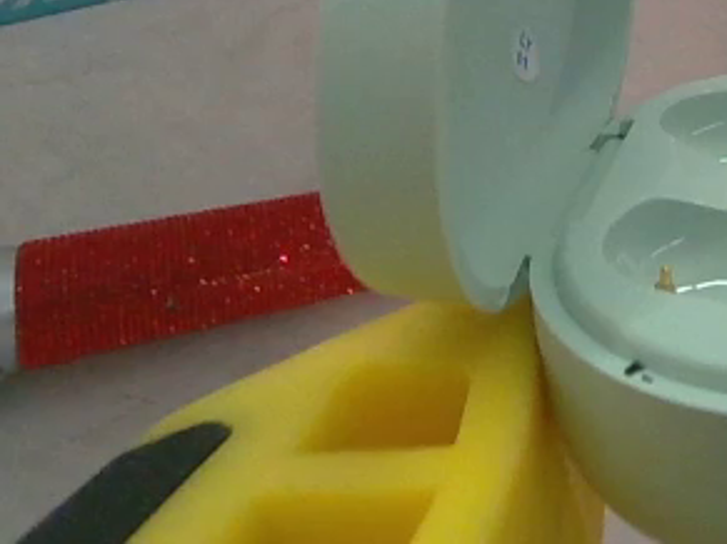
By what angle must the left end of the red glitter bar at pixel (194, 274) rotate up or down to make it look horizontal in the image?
turn it 12 deg up

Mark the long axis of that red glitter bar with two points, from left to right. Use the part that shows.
(0, 317) and (356, 239)

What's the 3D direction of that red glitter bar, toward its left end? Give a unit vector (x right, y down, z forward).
(-0.97, 0.18, -0.16)

